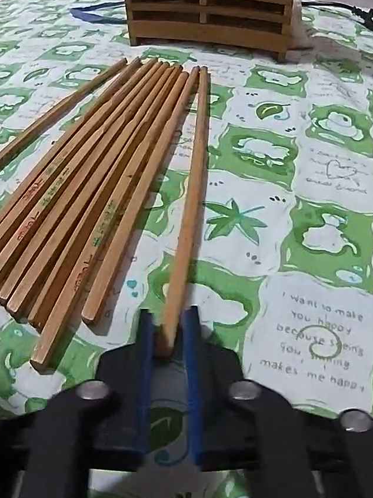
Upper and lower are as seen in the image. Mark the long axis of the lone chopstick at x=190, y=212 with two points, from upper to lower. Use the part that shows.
x=210, y=67 and x=169, y=358
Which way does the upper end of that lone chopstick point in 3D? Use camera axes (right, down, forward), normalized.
(0.11, -0.80, 0.58)
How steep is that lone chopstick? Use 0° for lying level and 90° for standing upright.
0 deg
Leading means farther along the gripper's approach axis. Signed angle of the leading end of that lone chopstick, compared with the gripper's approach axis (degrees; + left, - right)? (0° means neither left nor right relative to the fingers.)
-10
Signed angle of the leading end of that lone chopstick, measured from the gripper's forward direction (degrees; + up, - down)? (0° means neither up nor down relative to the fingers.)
36
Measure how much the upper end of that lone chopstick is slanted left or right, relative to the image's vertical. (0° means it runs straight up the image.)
right by 8 deg
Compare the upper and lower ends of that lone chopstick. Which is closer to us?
the lower end
